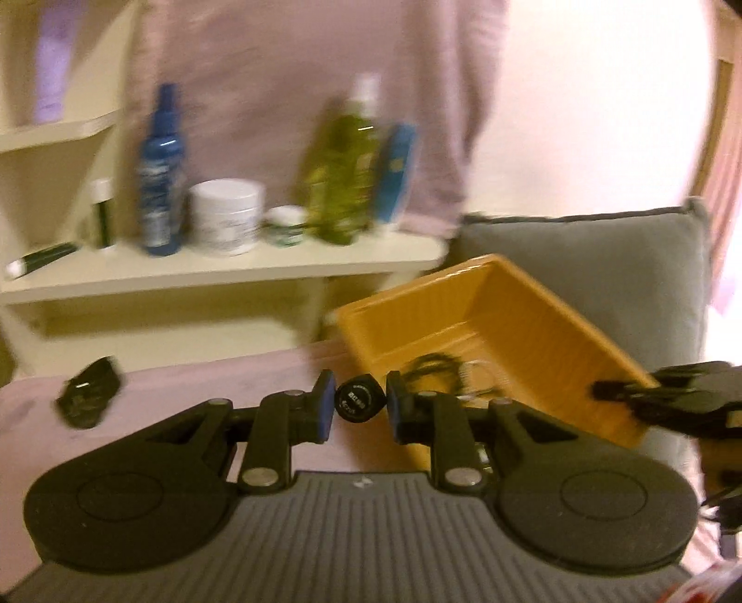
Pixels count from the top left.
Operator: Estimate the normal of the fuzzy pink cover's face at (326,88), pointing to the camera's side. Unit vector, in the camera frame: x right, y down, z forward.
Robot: x=0.46, y=0.54, z=-0.71
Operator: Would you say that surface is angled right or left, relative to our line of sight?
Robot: Right
